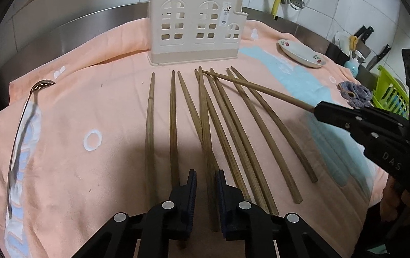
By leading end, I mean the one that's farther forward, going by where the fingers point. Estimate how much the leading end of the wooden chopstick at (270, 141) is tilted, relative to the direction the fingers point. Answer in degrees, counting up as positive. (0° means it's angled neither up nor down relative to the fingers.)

37

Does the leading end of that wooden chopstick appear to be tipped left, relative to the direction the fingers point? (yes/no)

Yes

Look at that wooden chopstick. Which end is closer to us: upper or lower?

Lower

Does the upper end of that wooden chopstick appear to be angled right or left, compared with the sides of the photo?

Left

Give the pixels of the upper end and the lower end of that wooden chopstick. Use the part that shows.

(235, 83) and (299, 203)

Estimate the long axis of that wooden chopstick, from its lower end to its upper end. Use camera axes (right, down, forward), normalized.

x=-0.22, y=-0.75, z=0.63

